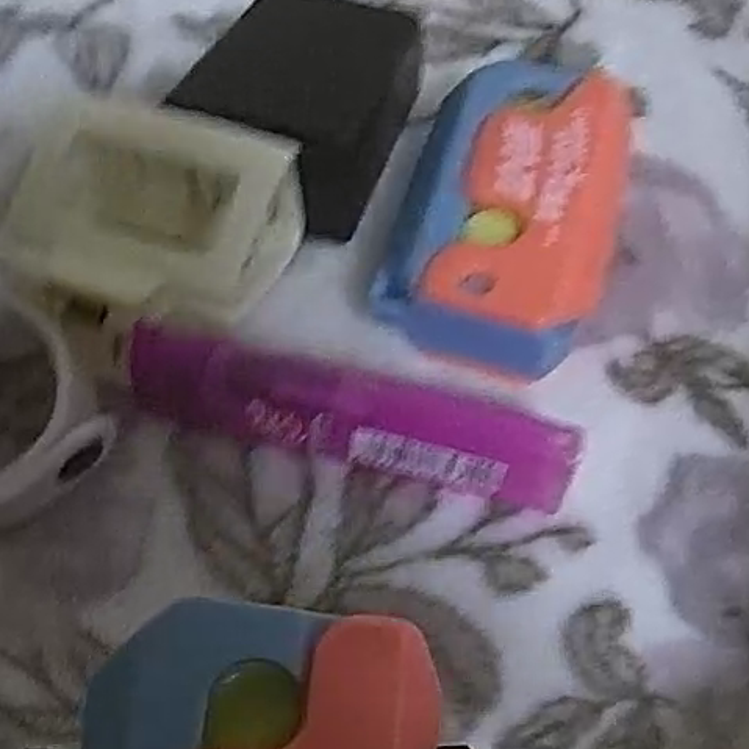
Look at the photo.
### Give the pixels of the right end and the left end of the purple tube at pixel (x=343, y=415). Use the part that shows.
(x=574, y=479) and (x=110, y=356)

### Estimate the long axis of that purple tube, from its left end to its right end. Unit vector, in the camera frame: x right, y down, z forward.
[0.96, 0.25, -0.09]

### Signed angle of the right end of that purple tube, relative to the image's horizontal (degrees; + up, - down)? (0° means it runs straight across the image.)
-15

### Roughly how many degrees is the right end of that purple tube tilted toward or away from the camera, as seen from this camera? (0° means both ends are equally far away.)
Toward by 7 degrees.

